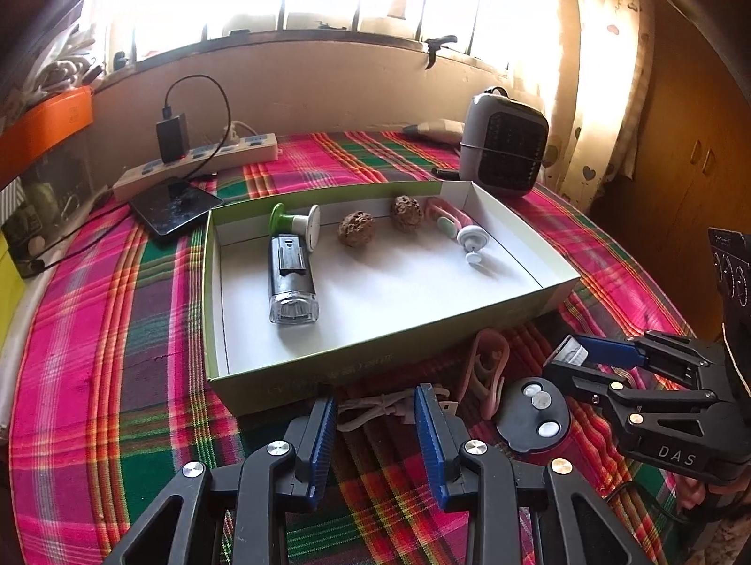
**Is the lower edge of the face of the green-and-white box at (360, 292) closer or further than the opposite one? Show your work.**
Normal (right, down, forward): x=0.12, y=-0.73, z=-0.68
Result: Closer.

